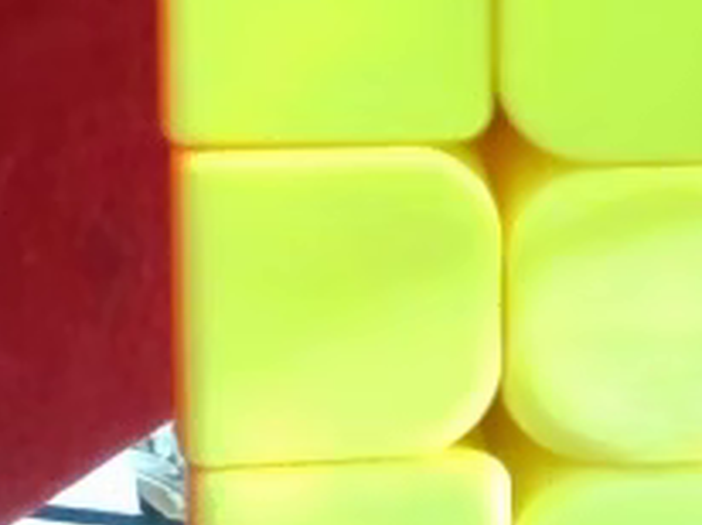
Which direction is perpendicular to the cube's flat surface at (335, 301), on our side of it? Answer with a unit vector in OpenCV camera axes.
x=0.09, y=0.47, z=-0.88
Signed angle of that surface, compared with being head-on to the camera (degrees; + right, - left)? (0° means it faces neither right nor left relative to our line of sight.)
6
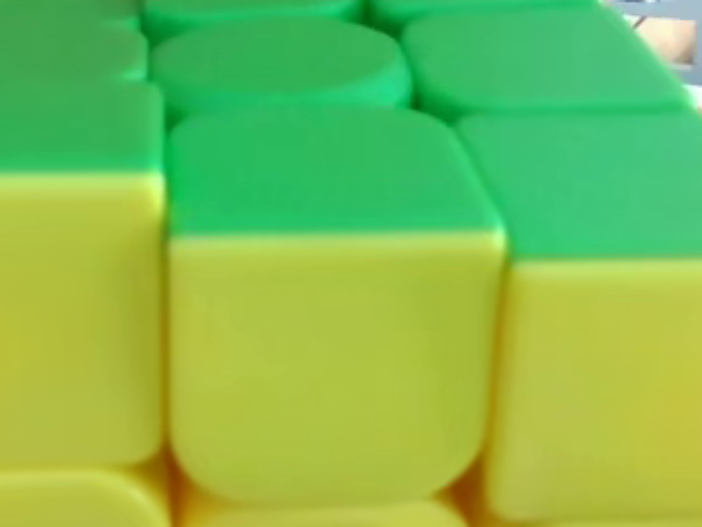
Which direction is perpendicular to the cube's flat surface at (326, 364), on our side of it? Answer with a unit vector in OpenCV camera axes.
x=0.11, y=0.47, z=-0.88
